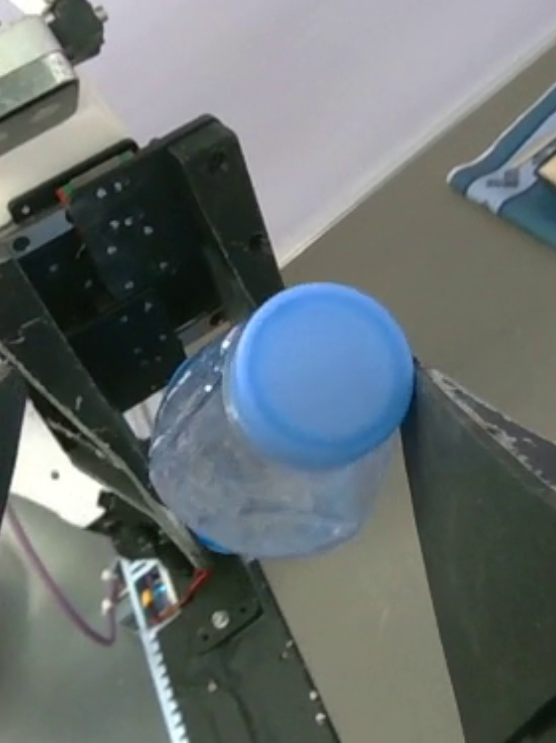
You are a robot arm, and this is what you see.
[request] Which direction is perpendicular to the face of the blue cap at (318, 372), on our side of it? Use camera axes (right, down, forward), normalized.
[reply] x=0.00, y=-0.15, z=-0.99
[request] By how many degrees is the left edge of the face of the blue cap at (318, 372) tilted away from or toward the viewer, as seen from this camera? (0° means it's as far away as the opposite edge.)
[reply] toward the viewer by 3 degrees
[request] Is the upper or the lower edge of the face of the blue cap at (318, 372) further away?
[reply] the upper edge
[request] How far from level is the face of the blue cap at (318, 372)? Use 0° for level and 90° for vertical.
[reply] 38 degrees
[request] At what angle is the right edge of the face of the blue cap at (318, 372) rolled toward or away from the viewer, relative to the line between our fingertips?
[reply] toward the viewer by 4 degrees
